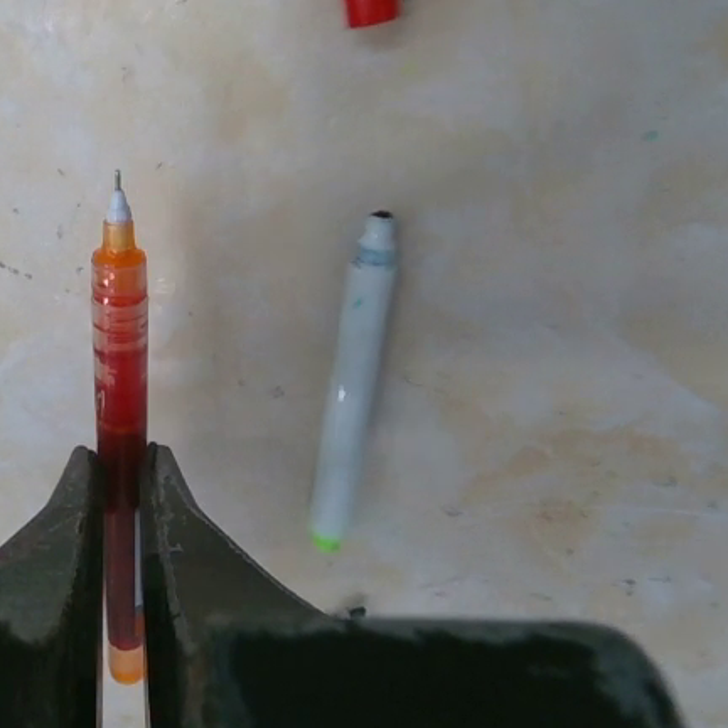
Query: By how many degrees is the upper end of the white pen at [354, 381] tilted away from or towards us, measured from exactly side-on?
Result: 29 deg towards
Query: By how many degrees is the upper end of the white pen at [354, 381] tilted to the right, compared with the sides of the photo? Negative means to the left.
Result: 10
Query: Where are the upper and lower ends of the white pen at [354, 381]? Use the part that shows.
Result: [384, 211] and [322, 550]
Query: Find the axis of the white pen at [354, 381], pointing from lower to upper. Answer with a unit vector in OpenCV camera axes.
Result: [0.16, -0.88, -0.44]
